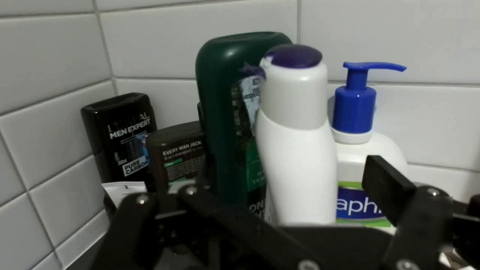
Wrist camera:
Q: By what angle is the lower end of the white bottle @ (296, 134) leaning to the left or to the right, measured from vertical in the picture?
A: 5° to the right.
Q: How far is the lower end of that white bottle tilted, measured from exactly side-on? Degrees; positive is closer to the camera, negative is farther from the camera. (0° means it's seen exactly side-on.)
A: -7
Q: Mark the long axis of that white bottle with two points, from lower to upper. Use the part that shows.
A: (304, 225) and (289, 44)
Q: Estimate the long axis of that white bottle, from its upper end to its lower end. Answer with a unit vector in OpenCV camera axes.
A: x=0.10, y=0.99, z=0.10
